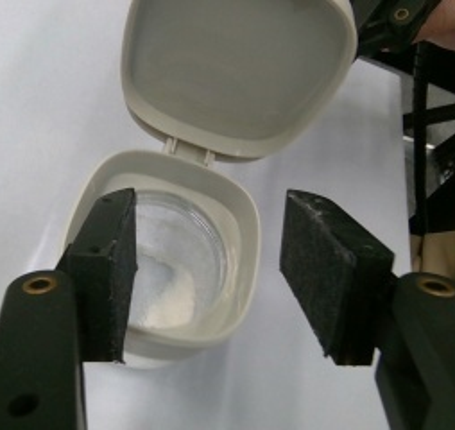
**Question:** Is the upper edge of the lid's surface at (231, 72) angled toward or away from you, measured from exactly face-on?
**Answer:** Toward.

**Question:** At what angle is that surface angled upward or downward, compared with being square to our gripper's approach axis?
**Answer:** 42 deg down.

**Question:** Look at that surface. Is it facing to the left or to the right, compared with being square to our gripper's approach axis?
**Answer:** Left.

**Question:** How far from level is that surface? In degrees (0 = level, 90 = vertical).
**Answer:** 88 deg.

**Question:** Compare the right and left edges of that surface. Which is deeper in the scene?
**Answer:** Left.

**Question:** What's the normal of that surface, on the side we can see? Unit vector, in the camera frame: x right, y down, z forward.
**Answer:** x=-0.19, y=0.83, z=-0.53

